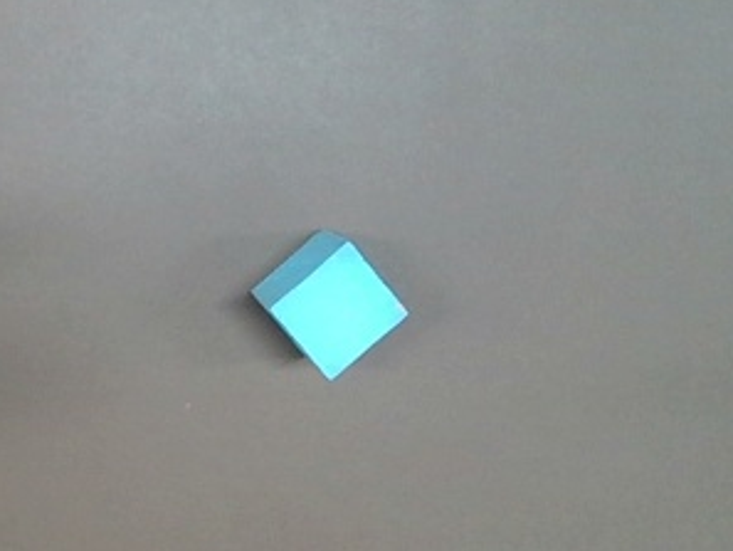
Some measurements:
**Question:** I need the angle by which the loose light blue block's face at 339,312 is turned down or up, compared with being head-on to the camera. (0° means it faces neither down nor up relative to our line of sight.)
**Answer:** down by 12 deg

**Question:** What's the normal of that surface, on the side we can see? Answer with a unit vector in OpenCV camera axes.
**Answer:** x=0.29, y=0.17, z=-0.94

